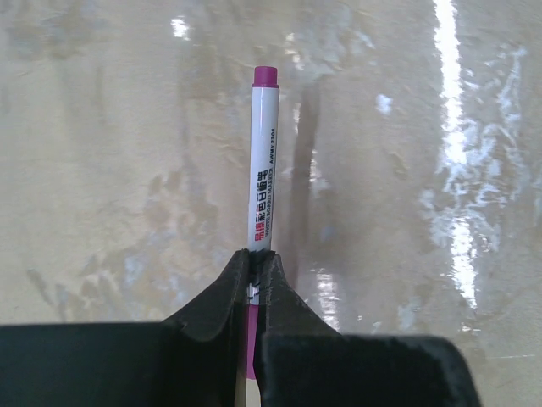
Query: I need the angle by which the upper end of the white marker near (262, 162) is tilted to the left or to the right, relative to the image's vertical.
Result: right by 3 degrees
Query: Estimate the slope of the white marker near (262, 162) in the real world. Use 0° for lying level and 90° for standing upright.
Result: 3 degrees
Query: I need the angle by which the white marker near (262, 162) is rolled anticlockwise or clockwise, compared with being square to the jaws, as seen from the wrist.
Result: clockwise by 4 degrees
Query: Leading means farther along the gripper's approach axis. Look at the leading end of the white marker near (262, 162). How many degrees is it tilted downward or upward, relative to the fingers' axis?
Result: up by 56 degrees
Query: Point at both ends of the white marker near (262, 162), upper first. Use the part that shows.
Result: (267, 66) and (258, 253)
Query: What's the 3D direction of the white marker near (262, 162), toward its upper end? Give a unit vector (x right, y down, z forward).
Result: x=0.06, y=-0.97, z=-0.24
